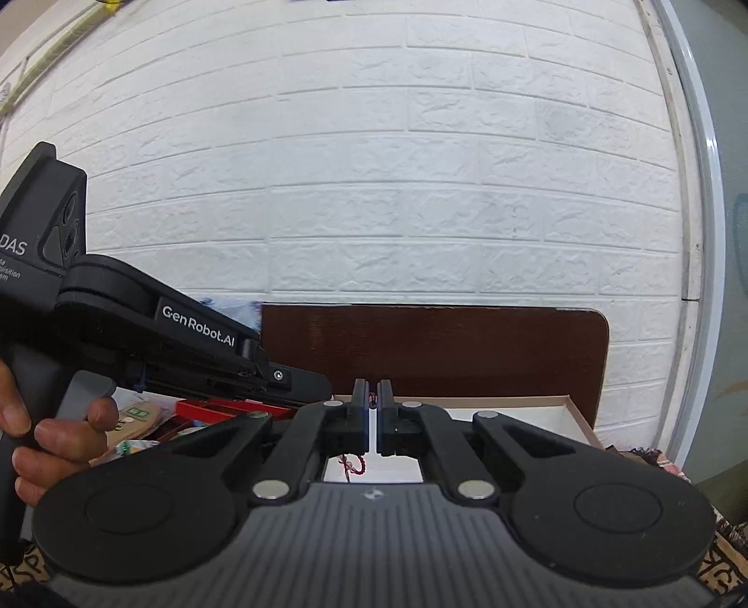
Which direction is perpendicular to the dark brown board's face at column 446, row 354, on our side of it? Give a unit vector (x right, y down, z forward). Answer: x=-0.13, y=0.12, z=-0.98
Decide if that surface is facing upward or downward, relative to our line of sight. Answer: down
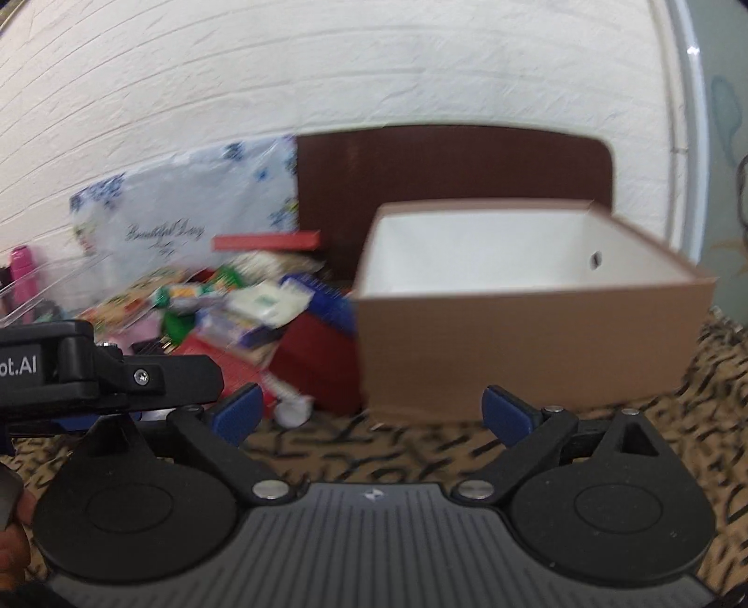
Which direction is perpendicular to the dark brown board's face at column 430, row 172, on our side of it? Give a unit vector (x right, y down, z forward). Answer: x=-0.03, y=0.37, z=-0.93
